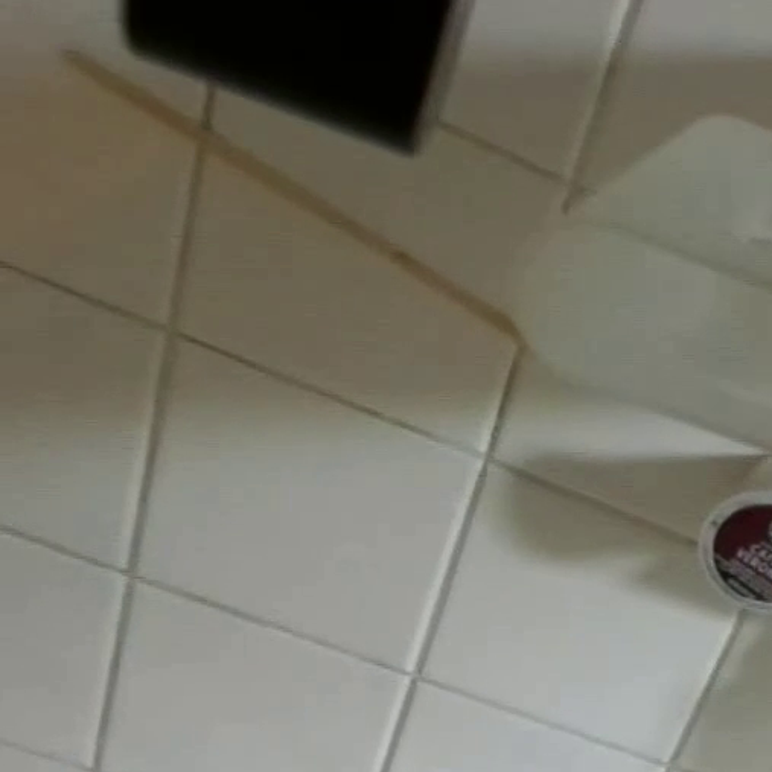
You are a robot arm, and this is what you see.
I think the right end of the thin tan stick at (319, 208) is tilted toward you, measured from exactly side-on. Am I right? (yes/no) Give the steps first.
Ends: right (522, 333); left (66, 51)
Axis, left to right (right, down, forward): (0.84, 0.52, -0.16)
Result: yes
